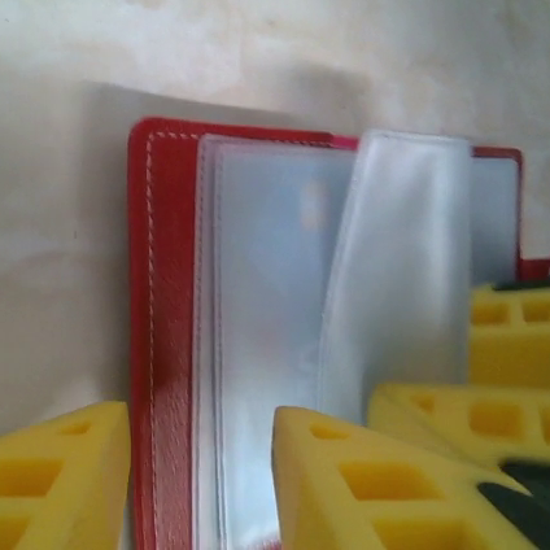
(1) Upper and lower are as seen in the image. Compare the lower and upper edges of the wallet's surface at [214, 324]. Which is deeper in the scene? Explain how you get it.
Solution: Normal (right, down, forward): (0.59, 0.12, -0.80)
Result: Lower.
